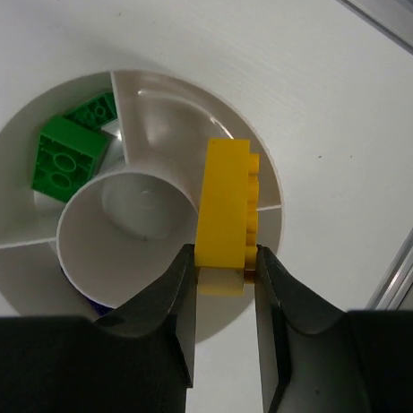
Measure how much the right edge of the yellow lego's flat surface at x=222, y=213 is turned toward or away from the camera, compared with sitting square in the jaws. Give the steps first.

Normal (right, down, forward): x=0.01, y=-0.45, z=-0.89
Line between the fingertips: x=1.00, y=-0.01, z=-0.07
Result: away from the camera by 4°

